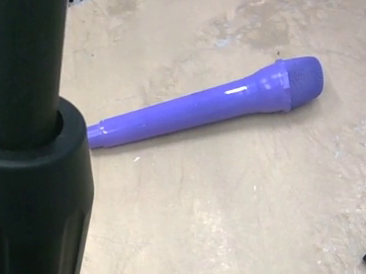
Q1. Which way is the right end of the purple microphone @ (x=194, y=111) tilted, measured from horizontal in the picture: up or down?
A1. up

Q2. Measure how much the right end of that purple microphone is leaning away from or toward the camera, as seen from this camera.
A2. toward by 3°

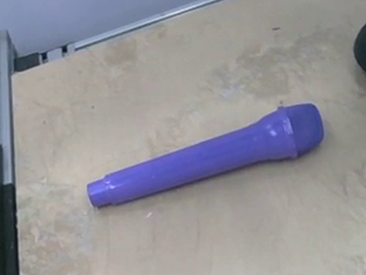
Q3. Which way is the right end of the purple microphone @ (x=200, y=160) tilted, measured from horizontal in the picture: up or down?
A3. up

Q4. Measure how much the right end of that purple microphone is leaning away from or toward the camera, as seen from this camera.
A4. toward by 3°

